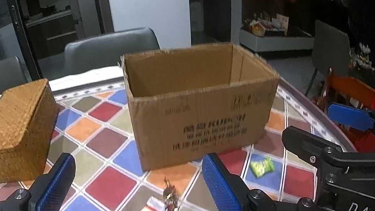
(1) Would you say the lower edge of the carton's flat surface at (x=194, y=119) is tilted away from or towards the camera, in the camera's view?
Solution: Away.
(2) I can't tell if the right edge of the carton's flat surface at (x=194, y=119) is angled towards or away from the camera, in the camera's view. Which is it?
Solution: Away.
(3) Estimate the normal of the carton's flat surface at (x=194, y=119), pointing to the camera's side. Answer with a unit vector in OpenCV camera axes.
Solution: [0.31, 0.60, -0.74]
